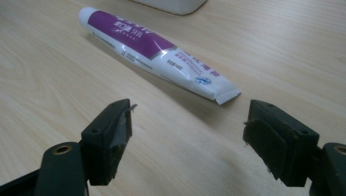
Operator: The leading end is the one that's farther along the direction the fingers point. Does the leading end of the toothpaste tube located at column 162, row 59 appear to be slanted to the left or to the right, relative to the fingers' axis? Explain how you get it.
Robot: Ends: left column 79, row 12; right column 235, row 100
Axis, right to left (right, down, forward): [-0.75, -0.51, 0.43]
Fingers: [-0.01, -0.31, 0.95]
Result: To the left.
